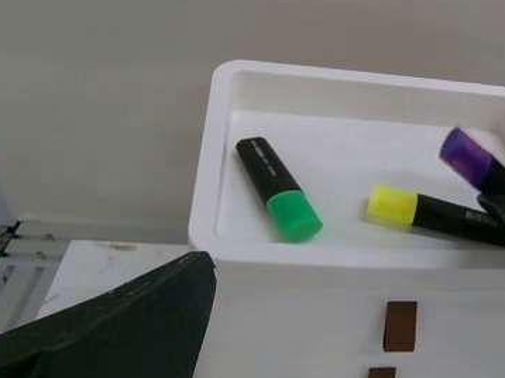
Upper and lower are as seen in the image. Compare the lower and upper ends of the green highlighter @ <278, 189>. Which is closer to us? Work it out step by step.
Ends: upper <246, 137>; lower <308, 239>
Axis, lower to upper (right, down, forward): (-0.32, -0.60, 0.73)
Result: the lower end
